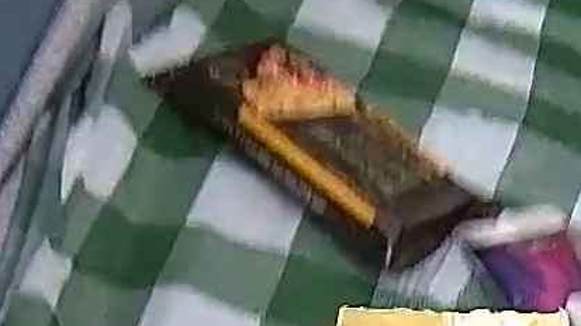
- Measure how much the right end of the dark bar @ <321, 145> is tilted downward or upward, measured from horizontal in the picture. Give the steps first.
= Ends: right <463, 252>; left <178, 42>
Result: 36 deg down.
